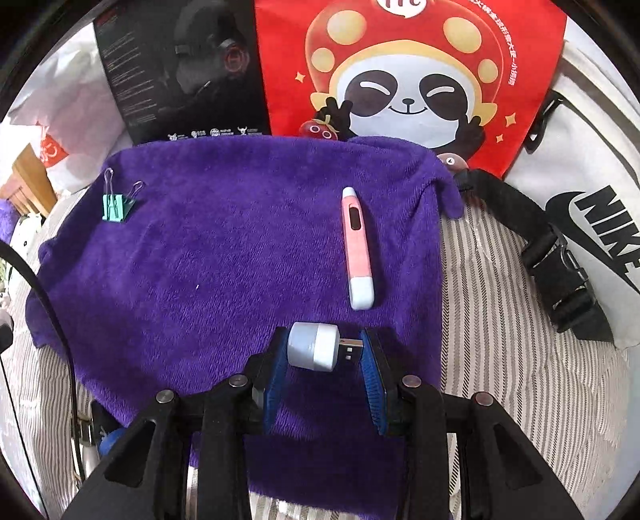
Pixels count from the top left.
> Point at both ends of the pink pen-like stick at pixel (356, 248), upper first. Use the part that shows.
(348, 186) and (363, 310)
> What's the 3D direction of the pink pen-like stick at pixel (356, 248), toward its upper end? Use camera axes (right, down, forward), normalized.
(-0.02, -0.85, 0.53)
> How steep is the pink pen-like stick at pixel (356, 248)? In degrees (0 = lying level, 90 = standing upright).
1 degree
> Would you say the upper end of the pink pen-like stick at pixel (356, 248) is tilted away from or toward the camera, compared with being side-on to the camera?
away
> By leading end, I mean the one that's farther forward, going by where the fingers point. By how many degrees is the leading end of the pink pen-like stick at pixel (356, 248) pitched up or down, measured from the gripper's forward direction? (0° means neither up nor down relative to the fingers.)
up by 46 degrees
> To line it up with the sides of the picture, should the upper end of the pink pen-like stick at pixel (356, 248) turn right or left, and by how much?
turn it right by 7 degrees
